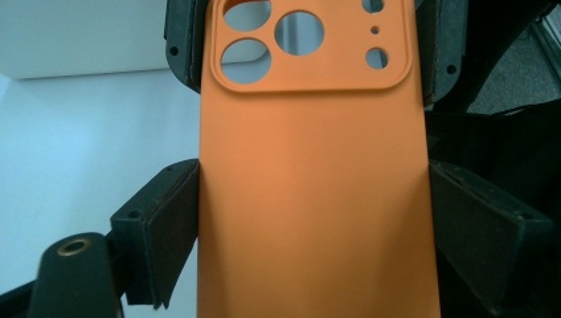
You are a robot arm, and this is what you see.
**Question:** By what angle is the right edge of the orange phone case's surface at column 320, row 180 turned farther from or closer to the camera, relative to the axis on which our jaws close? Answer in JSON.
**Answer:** {"direction": "closer", "degrees": 1}

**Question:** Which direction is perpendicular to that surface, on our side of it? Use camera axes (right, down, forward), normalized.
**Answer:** [-0.02, -0.18, -0.98]

